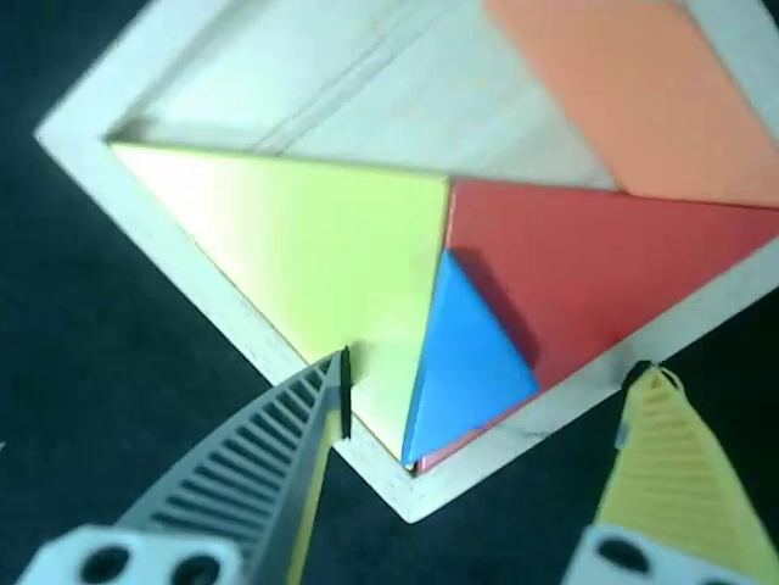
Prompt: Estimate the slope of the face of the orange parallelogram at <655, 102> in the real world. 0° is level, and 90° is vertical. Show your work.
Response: Normal (right, down, forward): [-0.08, 0.35, -0.93]
Up: [-0.06, 0.34, -0.94]
Result: 1°

